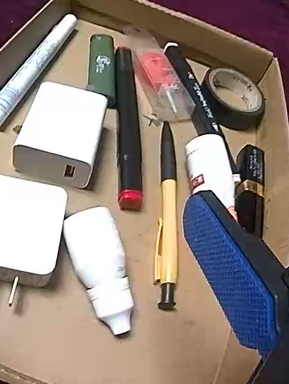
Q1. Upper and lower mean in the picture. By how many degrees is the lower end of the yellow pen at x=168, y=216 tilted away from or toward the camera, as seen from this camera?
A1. Toward by 29 deg

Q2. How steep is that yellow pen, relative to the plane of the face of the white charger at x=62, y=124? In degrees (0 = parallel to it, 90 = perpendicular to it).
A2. 1 deg

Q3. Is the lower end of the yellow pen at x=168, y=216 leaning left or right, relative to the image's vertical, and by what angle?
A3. Left by 1 deg

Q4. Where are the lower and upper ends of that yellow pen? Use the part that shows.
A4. x=164, y=309 and x=166, y=122

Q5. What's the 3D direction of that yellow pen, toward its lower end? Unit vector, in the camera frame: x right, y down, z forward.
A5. x=-0.01, y=0.86, z=-0.51

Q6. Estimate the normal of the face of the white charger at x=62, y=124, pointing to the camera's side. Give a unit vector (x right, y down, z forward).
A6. x=0.31, y=-0.50, z=-0.81

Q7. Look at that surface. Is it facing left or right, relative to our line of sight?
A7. Right

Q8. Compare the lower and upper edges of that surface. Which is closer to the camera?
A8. Lower

